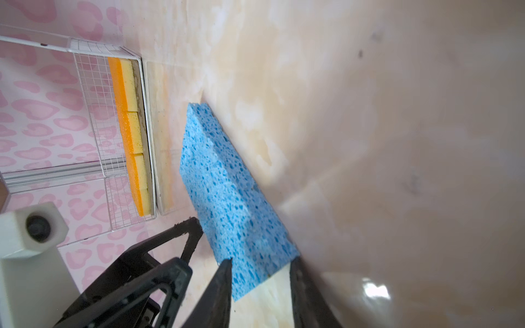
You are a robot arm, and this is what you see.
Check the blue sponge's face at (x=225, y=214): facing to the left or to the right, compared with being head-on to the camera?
to the left
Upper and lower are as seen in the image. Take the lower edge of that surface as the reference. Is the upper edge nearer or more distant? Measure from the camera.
nearer
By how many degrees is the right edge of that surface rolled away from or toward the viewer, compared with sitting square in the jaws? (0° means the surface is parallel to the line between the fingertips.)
toward the viewer by 49°
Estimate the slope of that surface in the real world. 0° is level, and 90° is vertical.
1°
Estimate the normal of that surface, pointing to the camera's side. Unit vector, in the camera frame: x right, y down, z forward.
x=-0.75, y=0.16, z=-0.65
